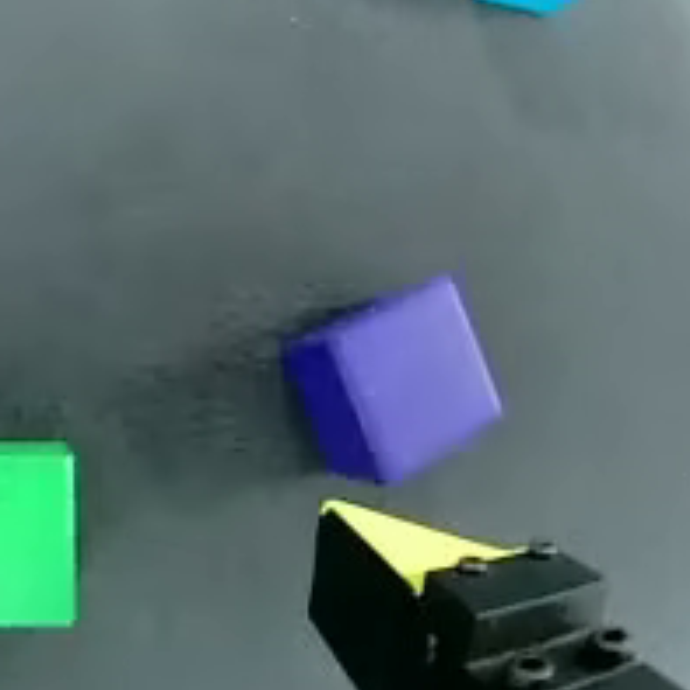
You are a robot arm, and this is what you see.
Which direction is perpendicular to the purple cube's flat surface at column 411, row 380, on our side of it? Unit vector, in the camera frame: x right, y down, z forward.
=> (0.39, -0.05, -0.92)
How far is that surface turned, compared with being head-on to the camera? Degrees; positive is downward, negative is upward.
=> -1
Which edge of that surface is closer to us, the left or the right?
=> Left.
